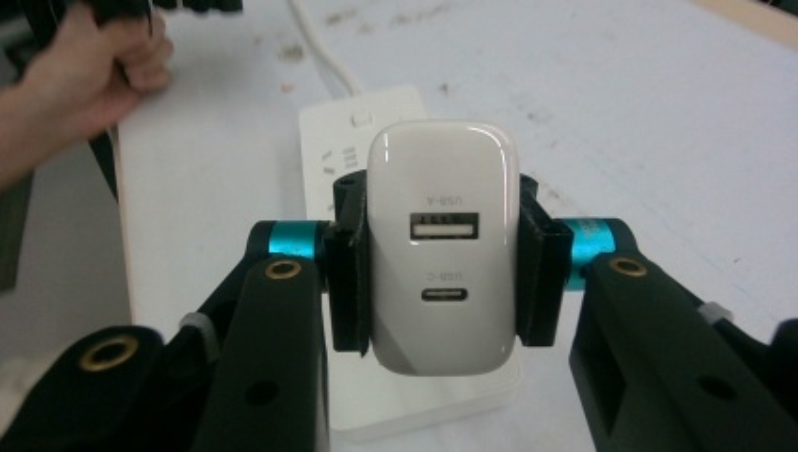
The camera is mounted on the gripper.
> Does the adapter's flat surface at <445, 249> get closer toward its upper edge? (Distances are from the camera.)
yes
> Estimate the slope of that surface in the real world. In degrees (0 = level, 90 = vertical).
42 degrees
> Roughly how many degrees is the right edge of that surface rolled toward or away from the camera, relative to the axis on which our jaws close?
3 degrees toward
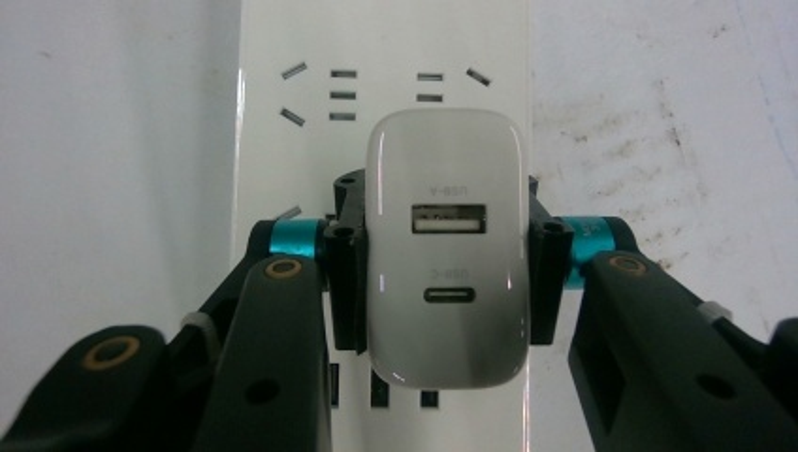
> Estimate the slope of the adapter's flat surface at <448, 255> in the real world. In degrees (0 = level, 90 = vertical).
3 degrees
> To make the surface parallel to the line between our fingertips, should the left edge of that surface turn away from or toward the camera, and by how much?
turn it 2 degrees toward the camera
